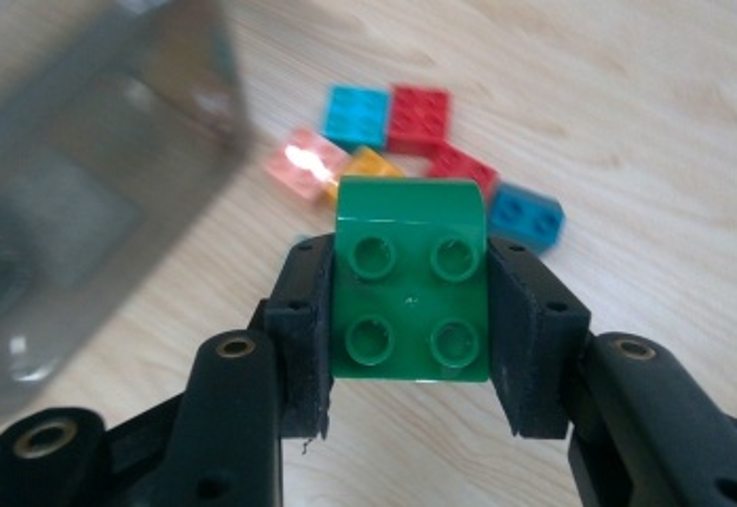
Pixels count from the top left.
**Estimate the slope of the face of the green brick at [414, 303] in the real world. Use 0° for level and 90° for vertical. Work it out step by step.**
Normal (right, down, forward): x=-0.02, y=-0.02, z=-1.00
Up: x=0.02, y=-0.32, z=-0.95
Result: 18 deg.

